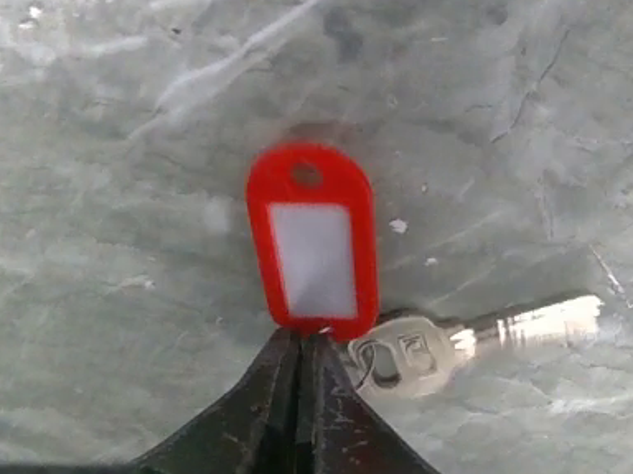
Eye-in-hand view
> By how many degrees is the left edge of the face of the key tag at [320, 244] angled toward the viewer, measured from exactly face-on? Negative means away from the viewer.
-3
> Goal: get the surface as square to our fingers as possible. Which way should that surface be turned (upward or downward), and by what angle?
Turn it down by 16 degrees
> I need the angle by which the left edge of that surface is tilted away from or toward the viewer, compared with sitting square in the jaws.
Away by 1 degree
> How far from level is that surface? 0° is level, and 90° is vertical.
6 degrees
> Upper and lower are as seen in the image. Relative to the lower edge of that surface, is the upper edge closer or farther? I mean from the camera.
Closer
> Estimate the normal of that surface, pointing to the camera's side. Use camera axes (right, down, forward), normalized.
x=-0.05, y=0.55, z=-0.83
